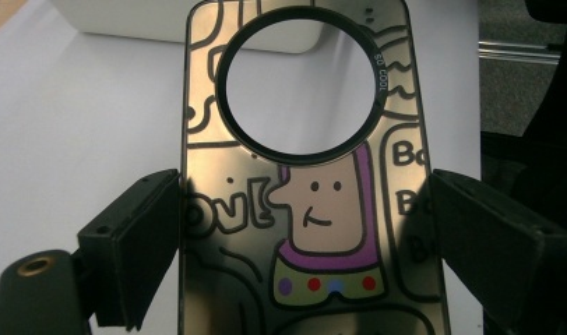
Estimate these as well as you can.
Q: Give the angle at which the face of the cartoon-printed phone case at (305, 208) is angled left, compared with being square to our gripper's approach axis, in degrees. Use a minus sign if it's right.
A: 4
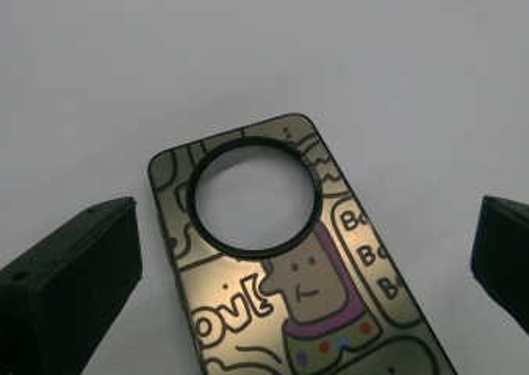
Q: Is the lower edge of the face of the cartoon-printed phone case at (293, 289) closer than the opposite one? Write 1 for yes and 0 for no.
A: 1
